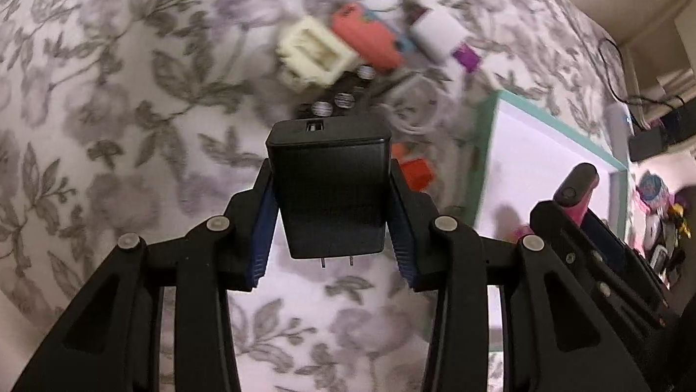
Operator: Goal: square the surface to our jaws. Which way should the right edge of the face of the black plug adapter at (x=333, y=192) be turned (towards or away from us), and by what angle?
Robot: 0°
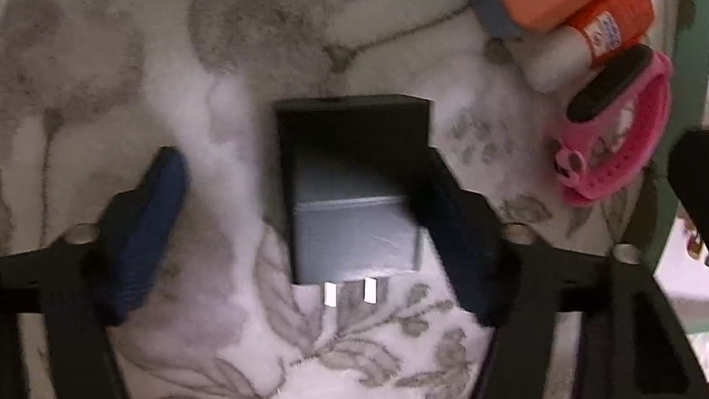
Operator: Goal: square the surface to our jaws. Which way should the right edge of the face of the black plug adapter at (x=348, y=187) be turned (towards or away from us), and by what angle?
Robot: 0°
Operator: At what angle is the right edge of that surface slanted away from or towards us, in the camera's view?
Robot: away by 9°
